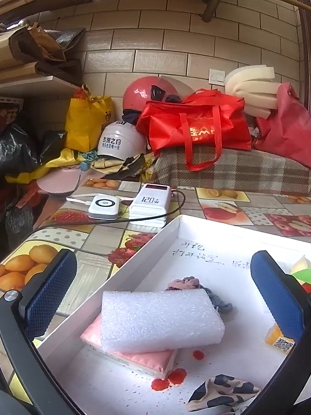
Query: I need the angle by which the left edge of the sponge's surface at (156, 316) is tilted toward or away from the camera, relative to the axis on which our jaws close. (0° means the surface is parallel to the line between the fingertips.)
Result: 6° toward
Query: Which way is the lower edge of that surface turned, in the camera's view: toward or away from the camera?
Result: toward
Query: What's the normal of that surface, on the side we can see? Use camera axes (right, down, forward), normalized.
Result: x=0.10, y=-0.90, z=-0.42
